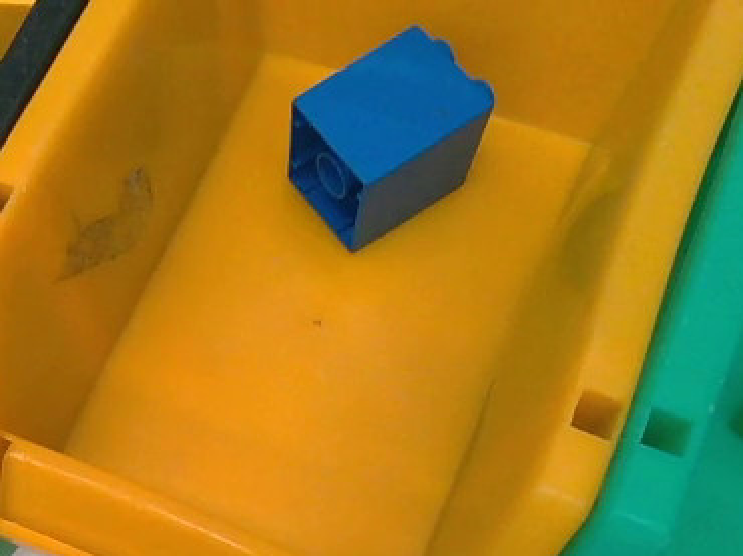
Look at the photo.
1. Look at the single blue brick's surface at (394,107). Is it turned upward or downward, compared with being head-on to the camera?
up
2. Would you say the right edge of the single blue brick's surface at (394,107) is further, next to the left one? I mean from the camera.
yes
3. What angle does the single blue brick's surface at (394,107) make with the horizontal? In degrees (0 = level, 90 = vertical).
2°
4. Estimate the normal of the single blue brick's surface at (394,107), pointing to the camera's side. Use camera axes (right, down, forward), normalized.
(0.12, -0.46, -0.88)
